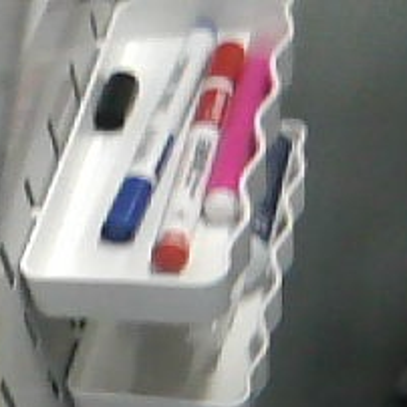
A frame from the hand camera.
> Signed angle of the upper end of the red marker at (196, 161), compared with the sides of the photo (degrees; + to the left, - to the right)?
-16
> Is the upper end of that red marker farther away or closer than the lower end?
Farther away
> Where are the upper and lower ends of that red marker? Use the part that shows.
(230, 41) and (165, 272)
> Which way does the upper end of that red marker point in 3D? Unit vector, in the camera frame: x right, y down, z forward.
[0.16, -0.71, 0.69]
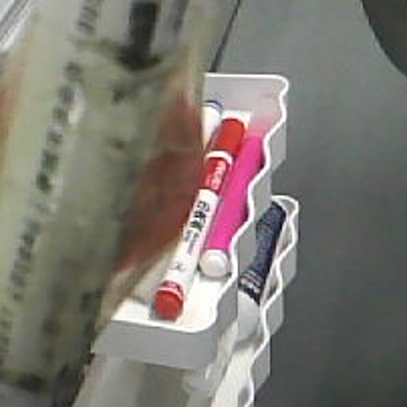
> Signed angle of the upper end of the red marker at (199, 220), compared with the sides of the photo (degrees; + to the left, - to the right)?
-20
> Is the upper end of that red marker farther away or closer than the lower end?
Farther away
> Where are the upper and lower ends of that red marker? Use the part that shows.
(236, 119) and (164, 319)
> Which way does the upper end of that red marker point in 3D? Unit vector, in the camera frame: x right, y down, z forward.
[0.22, -0.64, 0.74]
